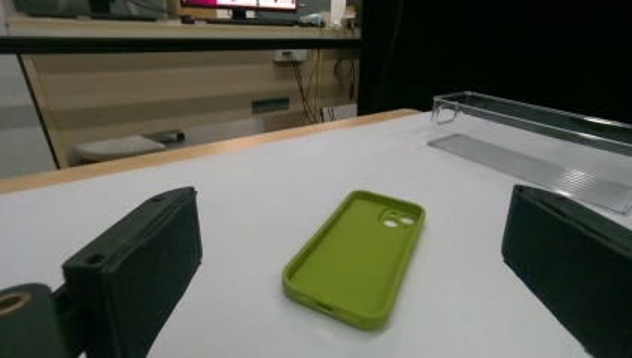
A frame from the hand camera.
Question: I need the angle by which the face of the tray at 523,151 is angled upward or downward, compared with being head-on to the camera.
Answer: Downward by 12°

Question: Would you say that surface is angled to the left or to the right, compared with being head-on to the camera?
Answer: To the left

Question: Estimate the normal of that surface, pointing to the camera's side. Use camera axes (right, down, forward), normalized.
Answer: (-0.78, 0.26, -0.57)

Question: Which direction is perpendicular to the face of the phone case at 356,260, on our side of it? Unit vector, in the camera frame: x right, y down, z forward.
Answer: (0.05, -0.89, -0.45)

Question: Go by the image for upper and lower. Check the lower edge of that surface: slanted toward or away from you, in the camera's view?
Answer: Toward me

